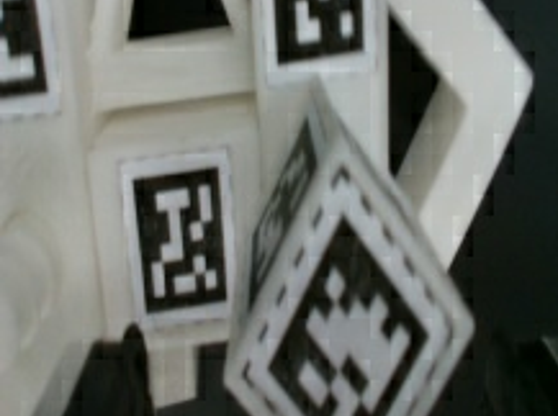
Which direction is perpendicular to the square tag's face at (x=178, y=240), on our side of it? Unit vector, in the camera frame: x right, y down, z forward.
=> x=0.05, y=0.37, z=-0.93
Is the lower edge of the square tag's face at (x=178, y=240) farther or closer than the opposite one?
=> Farther.
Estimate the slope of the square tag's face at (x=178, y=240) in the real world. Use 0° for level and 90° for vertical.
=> 1 deg.
